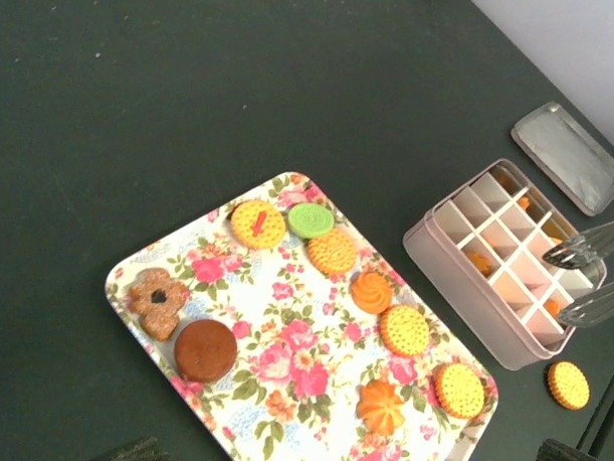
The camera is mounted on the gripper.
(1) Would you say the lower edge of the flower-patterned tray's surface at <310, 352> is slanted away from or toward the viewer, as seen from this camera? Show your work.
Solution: Normal (right, down, forward): (0.33, -0.49, -0.80)
Result: toward
